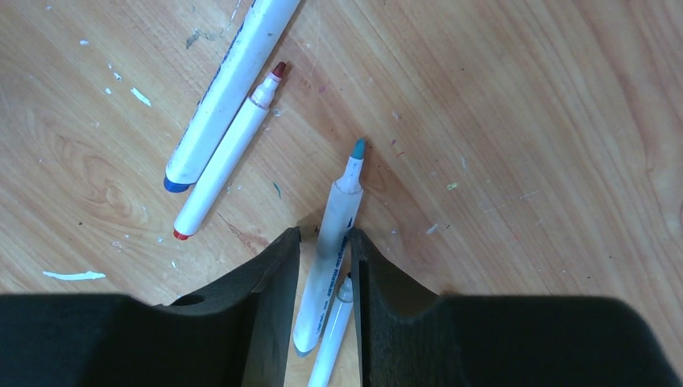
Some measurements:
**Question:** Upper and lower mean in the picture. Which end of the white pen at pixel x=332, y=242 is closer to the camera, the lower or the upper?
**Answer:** The upper end

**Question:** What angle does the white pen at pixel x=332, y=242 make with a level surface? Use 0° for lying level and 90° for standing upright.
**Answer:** 4°

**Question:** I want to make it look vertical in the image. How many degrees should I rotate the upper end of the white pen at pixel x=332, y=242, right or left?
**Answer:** Turn it 15° left

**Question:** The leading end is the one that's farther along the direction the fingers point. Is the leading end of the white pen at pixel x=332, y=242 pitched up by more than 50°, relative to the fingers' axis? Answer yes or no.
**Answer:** Yes

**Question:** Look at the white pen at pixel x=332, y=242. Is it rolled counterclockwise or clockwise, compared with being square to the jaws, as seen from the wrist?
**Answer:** Clockwise

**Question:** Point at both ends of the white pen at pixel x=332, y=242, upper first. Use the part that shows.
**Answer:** x=360, y=138 and x=300, y=356

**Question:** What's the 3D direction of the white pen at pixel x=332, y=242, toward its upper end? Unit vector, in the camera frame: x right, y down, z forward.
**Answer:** [0.24, -0.90, -0.35]

